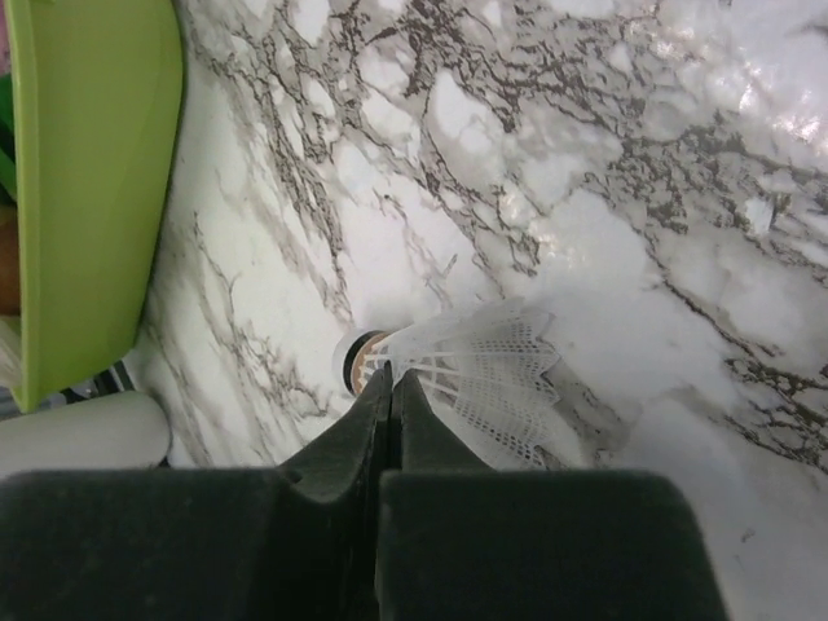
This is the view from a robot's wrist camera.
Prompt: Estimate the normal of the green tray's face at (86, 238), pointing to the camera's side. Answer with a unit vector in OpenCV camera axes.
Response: (0.74, 0.65, -0.15)

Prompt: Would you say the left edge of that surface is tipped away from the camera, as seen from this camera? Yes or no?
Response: No

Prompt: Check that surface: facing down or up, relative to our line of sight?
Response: Down

